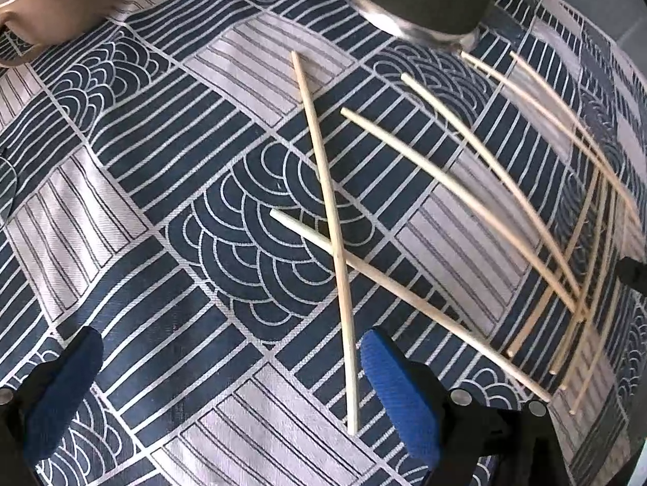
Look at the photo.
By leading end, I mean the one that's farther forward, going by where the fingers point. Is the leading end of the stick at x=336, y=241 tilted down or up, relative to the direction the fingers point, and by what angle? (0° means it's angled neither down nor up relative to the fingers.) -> 61° up
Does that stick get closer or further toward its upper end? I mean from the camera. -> further
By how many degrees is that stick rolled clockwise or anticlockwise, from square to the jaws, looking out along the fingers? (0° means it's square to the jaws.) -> 6° anticlockwise
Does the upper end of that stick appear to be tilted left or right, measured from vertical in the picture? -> left
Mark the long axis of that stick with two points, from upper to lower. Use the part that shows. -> x=293, y=51 and x=353, y=435
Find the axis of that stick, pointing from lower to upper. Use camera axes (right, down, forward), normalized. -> x=-0.15, y=-0.97, z=0.19
